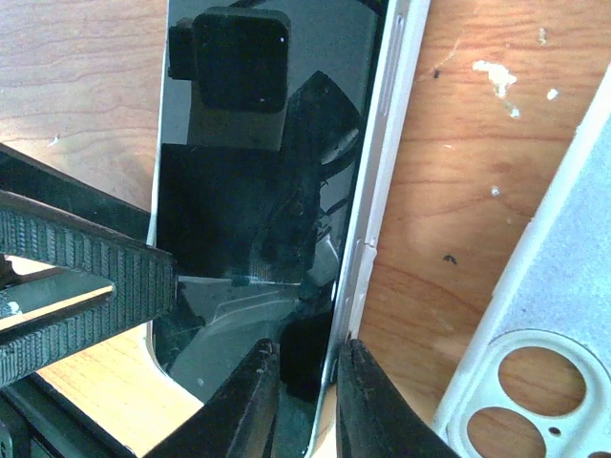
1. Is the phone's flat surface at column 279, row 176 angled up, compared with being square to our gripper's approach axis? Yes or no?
Yes
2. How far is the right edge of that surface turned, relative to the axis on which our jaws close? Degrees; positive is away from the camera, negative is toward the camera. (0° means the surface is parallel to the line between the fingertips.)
-26
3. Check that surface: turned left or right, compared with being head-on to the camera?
Left
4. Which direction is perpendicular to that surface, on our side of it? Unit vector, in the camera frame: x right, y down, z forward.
x=-0.46, y=0.14, z=-0.88
